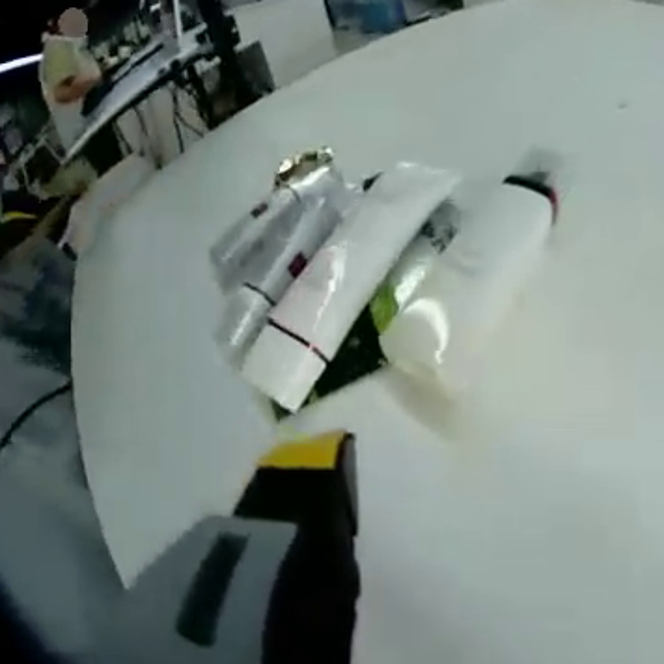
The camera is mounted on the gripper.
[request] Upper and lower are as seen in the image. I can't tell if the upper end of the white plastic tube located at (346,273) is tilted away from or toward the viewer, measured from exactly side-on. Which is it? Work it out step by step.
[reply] Ends: upper (438,160); lower (265,393)
Axis, lower to upper (right, down, forward): [0.55, -0.79, 0.27]
Result: away
